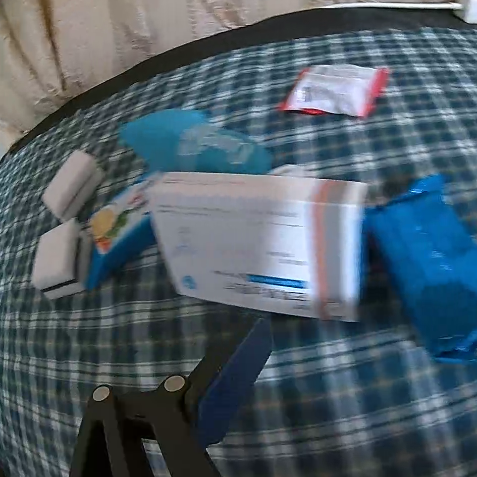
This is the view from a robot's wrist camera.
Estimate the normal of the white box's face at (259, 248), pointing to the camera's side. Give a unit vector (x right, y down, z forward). [-0.42, 0.55, -0.72]
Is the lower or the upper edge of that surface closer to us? Upper.
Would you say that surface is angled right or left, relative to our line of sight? Left.
